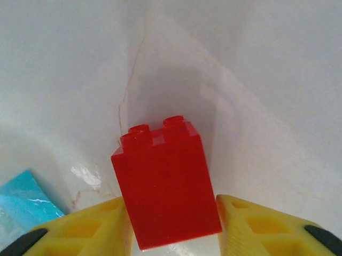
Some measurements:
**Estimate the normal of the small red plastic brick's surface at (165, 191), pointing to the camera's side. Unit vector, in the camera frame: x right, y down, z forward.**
(0.02, 0.16, -0.99)

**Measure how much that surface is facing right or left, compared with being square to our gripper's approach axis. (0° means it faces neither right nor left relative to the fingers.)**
2° right

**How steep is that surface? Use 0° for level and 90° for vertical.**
0°

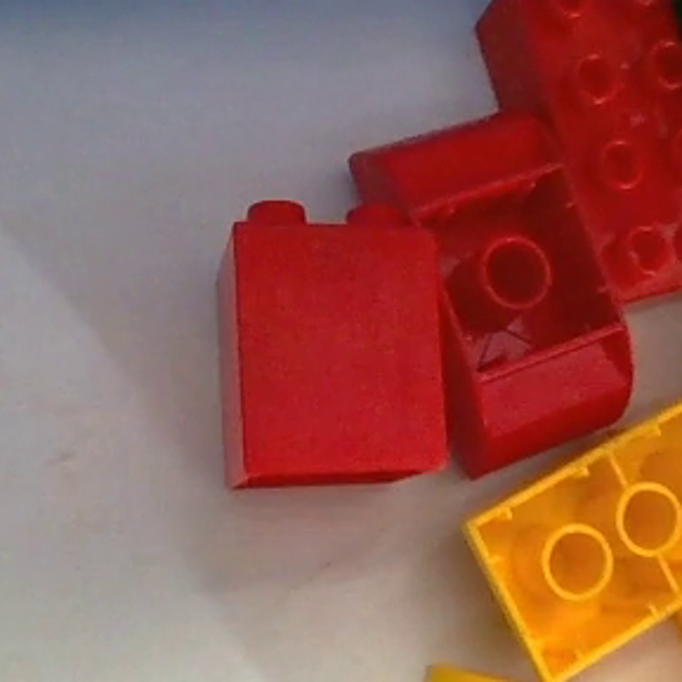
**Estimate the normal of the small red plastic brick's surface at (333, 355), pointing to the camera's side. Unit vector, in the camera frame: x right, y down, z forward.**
(0.21, -0.22, -0.95)

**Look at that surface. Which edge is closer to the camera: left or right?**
left

